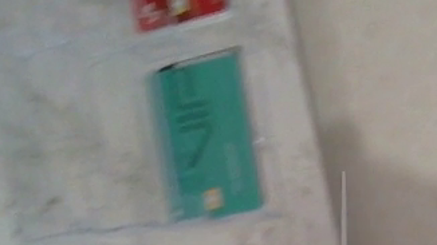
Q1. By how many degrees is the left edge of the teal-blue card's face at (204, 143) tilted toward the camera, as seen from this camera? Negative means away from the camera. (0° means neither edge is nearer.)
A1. -26

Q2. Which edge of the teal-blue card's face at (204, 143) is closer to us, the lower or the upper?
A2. lower

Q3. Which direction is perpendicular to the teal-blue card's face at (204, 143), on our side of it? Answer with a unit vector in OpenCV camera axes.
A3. [-0.40, -0.25, -0.88]

